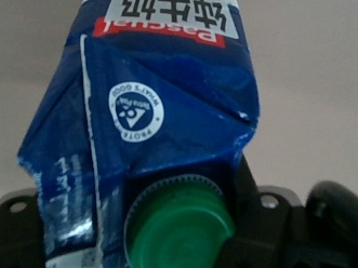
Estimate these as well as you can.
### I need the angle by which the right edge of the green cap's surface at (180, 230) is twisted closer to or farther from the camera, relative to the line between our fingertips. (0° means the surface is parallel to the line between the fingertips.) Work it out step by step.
Normal (right, down, forward): [0.13, 0.37, -0.92]
Line between the fingertips: [1.00, -0.01, 0.00]
Result: 7° farther

